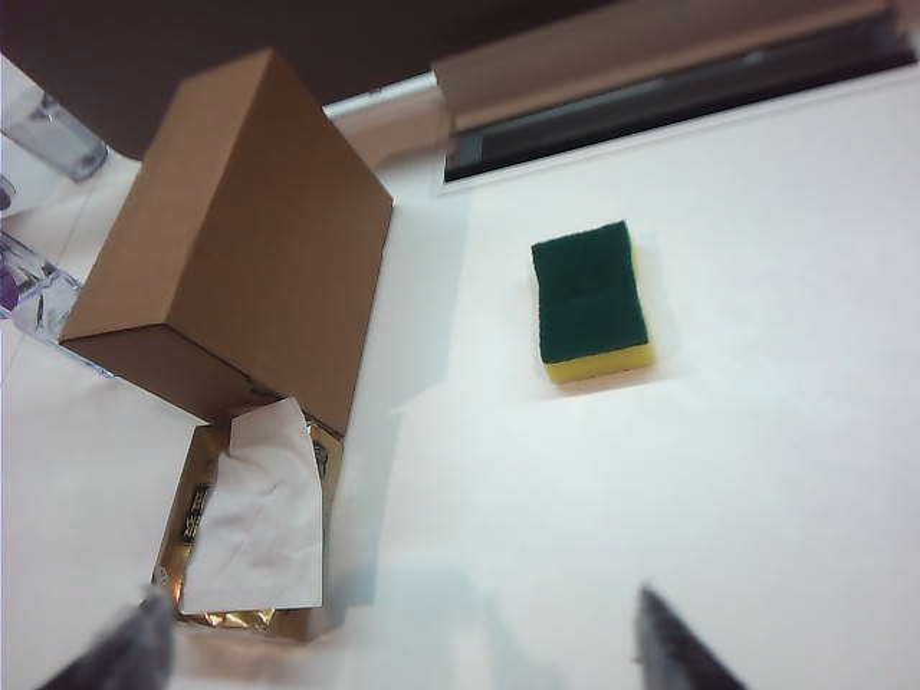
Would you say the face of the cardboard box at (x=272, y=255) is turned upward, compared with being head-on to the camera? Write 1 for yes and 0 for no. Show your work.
Normal (right, down, forward): x=0.89, y=-0.12, z=-0.43
Result: 1
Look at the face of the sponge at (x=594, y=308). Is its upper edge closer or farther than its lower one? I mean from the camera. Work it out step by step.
Normal (right, down, forward): x=-0.38, y=-0.49, z=-0.78
Result: farther
